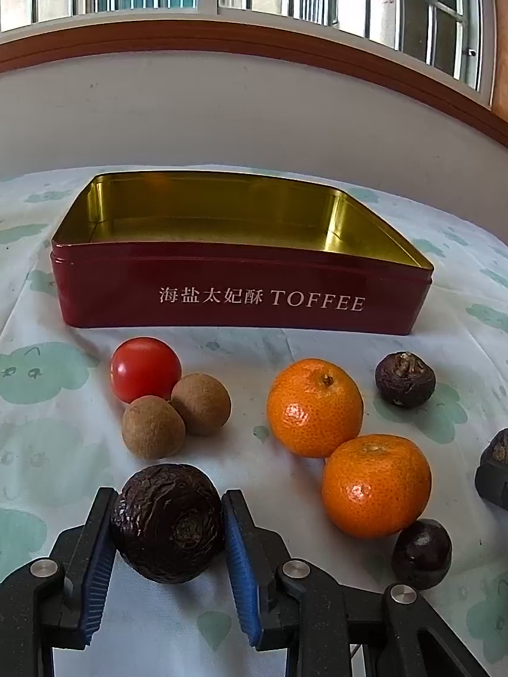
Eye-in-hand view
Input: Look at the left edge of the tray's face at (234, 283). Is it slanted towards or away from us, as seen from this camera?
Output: towards us
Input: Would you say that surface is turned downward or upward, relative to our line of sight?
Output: downward
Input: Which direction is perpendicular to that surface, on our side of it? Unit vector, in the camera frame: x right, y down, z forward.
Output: (0.19, 0.59, -0.78)
